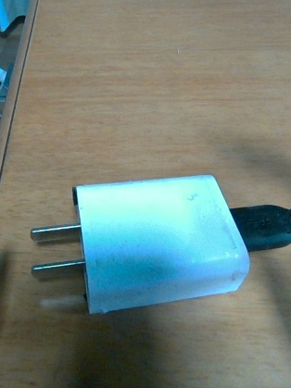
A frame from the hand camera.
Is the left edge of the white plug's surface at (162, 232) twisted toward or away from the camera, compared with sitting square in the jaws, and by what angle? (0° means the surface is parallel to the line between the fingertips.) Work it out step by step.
Normal (right, down, forward): [0.12, -0.61, -0.78]
Line between the fingertips: [0.99, 0.02, 0.12]
Result: Toward by 1°.
